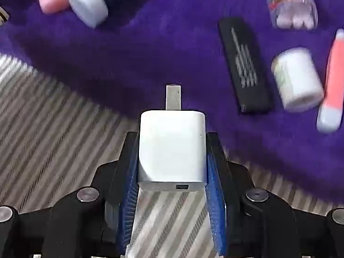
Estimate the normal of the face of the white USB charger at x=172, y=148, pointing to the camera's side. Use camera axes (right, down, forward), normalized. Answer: (0.01, -0.31, -0.95)
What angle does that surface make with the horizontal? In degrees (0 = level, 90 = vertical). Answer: 6°
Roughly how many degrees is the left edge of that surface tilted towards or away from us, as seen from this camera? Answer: towards by 1°
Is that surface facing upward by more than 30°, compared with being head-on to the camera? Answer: nope
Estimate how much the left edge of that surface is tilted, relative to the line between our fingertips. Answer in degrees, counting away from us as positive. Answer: -1
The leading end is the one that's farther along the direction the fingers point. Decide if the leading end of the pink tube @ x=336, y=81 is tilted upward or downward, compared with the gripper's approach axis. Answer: up
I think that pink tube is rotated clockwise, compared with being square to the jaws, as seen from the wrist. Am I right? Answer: yep
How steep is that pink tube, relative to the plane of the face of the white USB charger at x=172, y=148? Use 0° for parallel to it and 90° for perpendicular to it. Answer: 1°
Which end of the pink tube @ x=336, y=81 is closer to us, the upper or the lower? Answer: lower
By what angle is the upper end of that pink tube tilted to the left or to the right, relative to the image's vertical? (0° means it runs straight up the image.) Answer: right by 8°
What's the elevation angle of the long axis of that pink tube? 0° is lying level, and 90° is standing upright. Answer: 1°
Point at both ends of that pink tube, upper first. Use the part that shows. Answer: x=341, y=29 and x=327, y=133
